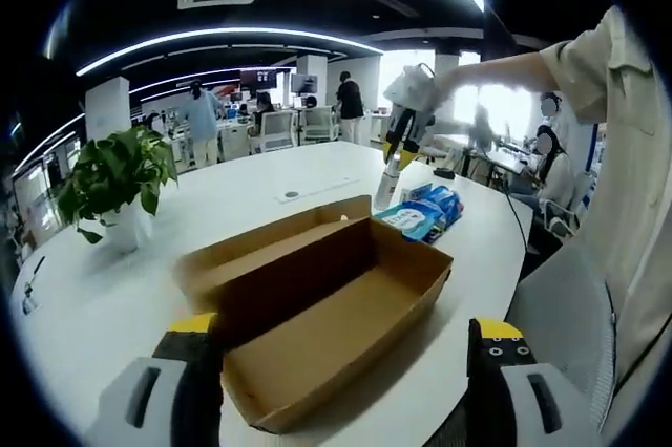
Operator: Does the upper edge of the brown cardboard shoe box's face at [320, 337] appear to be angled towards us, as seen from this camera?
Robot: No.
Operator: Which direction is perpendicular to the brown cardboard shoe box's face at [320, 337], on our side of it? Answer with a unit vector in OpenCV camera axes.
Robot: x=0.01, y=-0.85, z=-0.52
